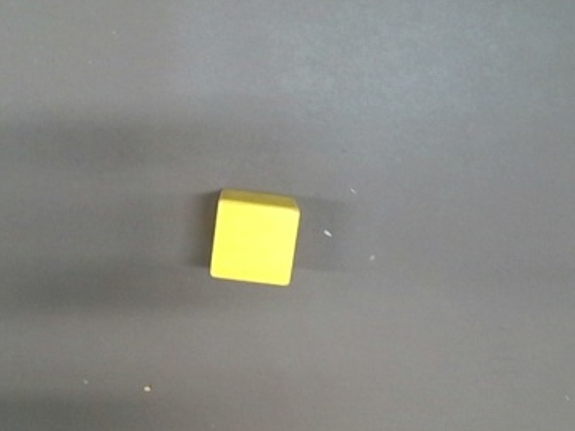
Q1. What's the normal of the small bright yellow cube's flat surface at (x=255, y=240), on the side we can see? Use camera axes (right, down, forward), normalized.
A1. (0.04, 0.19, -0.98)

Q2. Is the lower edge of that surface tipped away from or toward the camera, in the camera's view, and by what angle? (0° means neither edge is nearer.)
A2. 13° away from the camera

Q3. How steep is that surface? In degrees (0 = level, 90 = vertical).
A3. 1°

